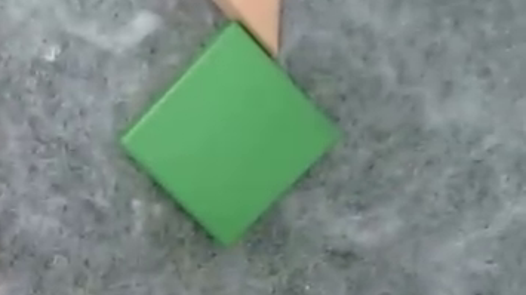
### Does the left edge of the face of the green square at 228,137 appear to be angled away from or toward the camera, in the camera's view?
toward the camera

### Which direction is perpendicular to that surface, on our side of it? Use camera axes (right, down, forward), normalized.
(0.35, 0.06, -0.94)

